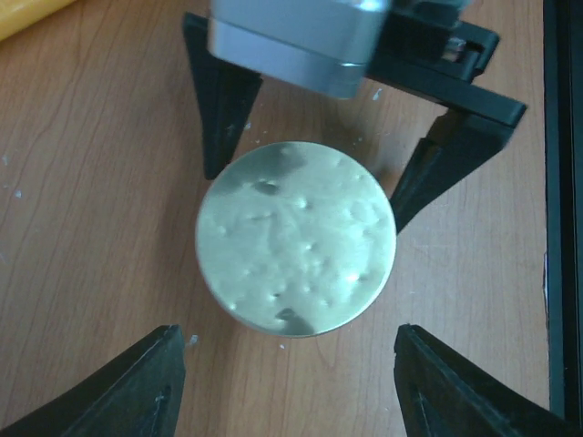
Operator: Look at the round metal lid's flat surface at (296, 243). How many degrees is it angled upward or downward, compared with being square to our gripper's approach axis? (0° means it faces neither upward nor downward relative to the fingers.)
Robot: 39 degrees up.
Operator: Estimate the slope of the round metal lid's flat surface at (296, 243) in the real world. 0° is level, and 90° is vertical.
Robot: 1 degree.
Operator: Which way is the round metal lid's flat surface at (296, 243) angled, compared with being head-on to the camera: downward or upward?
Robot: Up.
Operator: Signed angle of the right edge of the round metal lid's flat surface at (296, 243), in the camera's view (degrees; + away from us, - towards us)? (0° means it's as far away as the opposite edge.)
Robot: 4
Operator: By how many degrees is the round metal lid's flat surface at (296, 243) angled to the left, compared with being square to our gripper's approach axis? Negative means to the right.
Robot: -4
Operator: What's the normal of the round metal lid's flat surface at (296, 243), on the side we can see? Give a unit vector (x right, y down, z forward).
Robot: x=0.05, y=-0.25, z=-0.97
